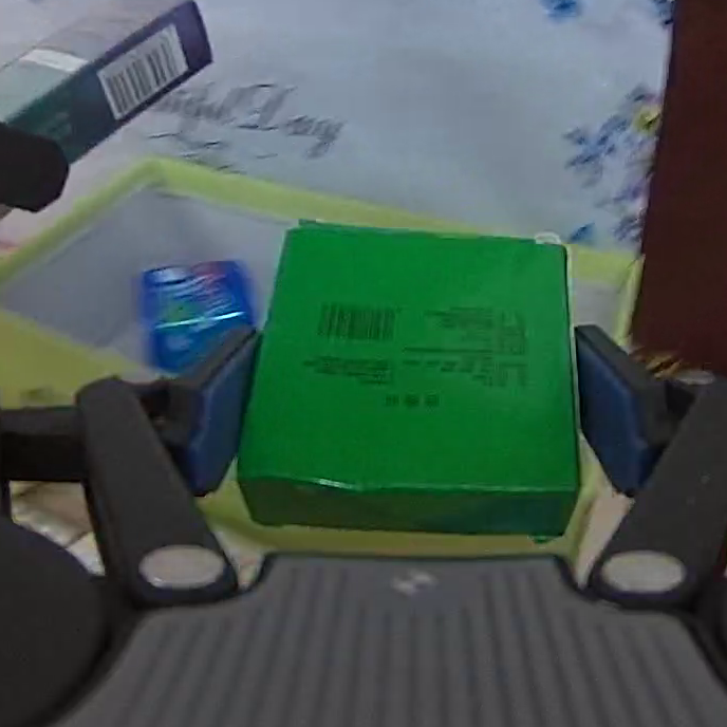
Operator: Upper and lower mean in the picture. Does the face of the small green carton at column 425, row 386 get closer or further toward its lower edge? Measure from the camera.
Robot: closer
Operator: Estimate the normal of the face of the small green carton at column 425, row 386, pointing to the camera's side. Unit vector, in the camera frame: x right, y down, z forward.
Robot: x=-0.02, y=-0.50, z=-0.86
